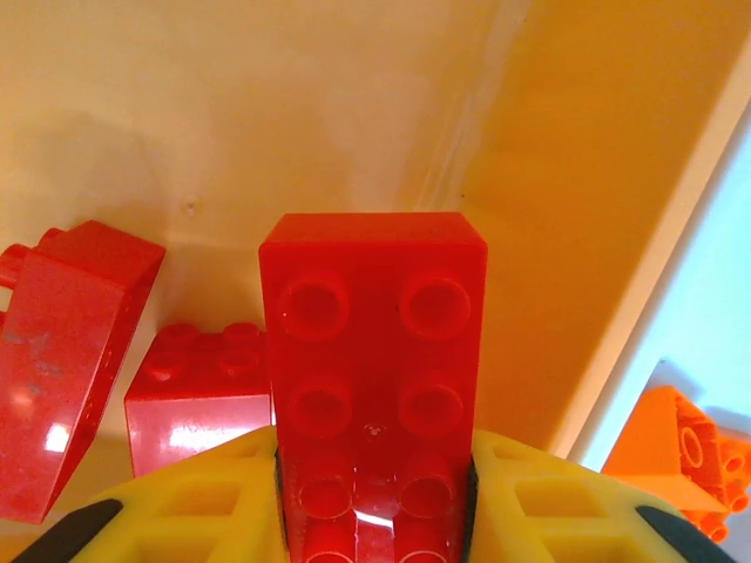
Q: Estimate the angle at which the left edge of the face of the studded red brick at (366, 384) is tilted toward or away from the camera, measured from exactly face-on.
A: 0 degrees
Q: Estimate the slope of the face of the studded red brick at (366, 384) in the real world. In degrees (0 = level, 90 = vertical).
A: 10 degrees
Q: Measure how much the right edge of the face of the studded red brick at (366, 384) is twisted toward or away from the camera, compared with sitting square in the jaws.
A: 2 degrees away from the camera
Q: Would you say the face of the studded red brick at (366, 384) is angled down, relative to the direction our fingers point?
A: nope
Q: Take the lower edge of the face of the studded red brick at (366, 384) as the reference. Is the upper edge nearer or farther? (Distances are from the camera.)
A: nearer
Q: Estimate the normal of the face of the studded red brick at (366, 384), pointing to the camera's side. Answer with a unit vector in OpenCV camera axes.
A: [0.02, 0.29, -0.96]
